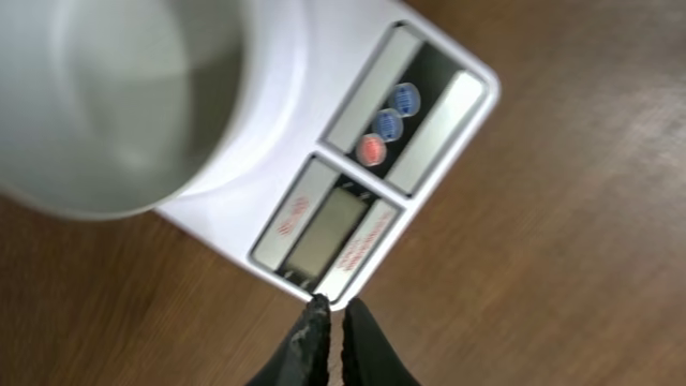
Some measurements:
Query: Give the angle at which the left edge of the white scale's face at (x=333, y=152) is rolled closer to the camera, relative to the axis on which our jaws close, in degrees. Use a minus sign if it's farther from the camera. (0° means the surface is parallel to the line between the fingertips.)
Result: 1
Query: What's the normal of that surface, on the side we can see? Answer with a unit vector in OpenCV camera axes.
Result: (0.01, 0.24, -0.97)
